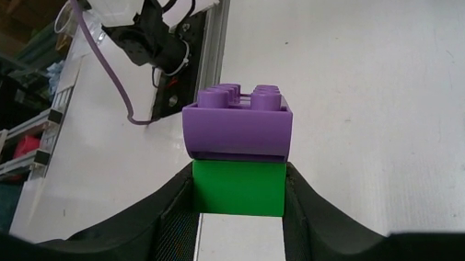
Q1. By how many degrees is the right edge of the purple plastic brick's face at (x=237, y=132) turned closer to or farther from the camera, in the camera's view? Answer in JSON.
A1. {"direction": "closer", "degrees": 8}

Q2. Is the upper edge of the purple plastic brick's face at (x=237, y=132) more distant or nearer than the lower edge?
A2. nearer

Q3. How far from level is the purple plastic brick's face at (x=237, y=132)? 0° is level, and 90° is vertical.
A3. 57°

